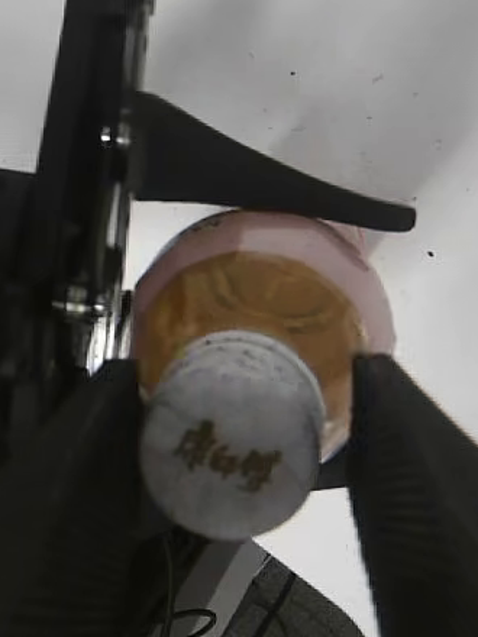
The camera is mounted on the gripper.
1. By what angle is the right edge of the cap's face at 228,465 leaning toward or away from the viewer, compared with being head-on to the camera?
5° toward
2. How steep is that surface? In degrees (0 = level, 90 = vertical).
4°
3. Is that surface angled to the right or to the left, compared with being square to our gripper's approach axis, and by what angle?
5° left
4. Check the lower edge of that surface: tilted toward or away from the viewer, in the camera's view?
away
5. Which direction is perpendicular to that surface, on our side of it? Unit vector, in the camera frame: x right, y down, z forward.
x=-0.07, y=0.25, z=-0.97
